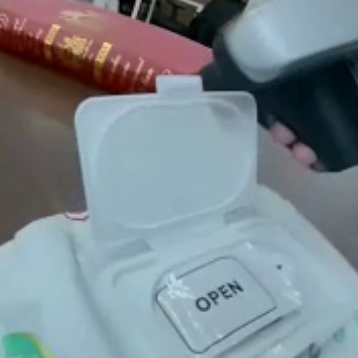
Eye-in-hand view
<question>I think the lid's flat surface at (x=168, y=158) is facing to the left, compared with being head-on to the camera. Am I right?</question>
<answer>no</answer>
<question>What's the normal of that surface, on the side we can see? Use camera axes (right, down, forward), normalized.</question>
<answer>x=0.58, y=0.05, z=-0.81</answer>
